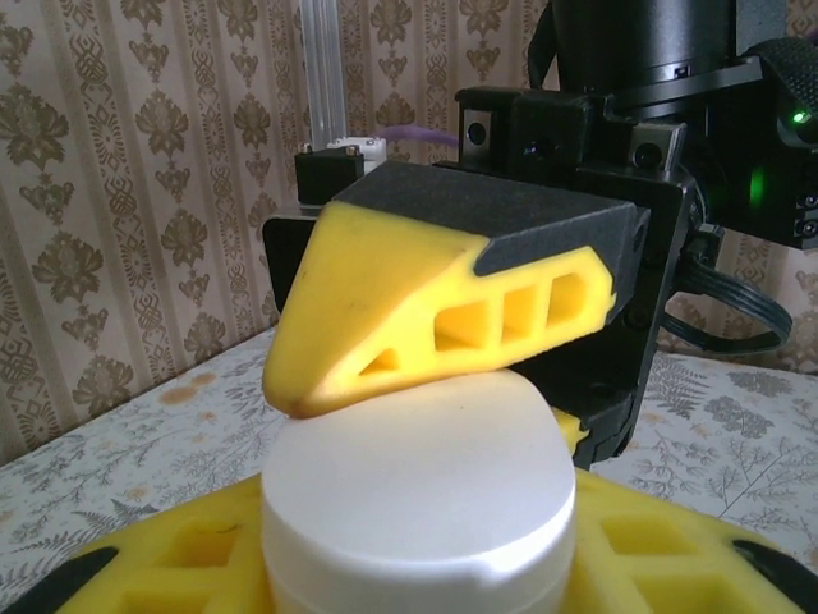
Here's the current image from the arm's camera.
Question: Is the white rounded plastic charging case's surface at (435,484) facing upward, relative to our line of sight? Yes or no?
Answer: Yes.

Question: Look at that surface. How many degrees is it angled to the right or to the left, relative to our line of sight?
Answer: 0 degrees.

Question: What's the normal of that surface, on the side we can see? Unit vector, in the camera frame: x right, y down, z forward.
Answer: (-0.03, -0.92, -0.39)

